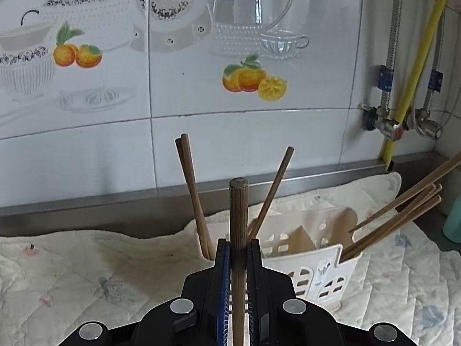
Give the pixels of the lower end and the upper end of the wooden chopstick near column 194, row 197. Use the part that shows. column 210, row 260 and column 180, row 134
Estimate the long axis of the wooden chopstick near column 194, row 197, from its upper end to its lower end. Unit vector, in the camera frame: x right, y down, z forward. [0.20, 0.96, 0.17]
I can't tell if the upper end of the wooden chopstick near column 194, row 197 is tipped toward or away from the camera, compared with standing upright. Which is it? Away
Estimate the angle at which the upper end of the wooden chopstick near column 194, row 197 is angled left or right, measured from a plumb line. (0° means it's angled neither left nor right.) Left by 12 deg
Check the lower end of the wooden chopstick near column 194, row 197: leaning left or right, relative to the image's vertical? Right
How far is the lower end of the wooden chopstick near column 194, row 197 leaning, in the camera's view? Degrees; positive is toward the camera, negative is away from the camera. -14
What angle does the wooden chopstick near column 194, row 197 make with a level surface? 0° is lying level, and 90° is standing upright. 67 deg
